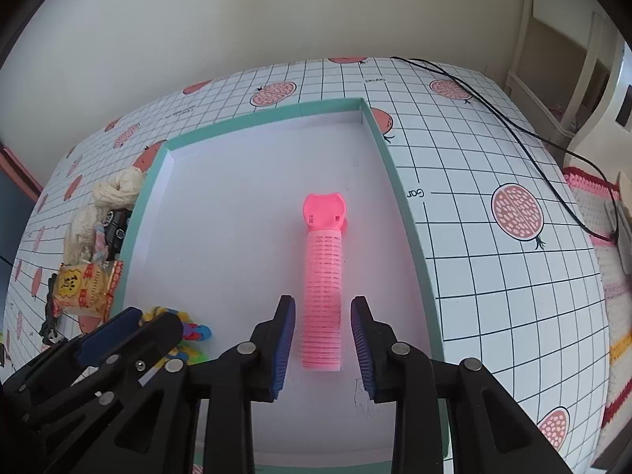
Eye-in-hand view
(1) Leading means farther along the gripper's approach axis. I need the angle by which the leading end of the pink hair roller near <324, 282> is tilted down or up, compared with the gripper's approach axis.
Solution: up by 55°
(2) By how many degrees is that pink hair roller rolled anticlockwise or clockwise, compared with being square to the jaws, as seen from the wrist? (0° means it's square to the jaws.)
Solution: clockwise by 2°
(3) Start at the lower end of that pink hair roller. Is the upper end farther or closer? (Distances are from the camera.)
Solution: farther
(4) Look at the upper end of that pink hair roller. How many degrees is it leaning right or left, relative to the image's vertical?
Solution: right by 1°
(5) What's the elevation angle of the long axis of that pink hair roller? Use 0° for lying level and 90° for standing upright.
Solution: 7°
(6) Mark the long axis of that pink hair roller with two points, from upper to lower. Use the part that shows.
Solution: <325, 192> and <321, 370>
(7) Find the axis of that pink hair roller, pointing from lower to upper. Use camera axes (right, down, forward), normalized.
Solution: (0.03, -0.93, 0.36)
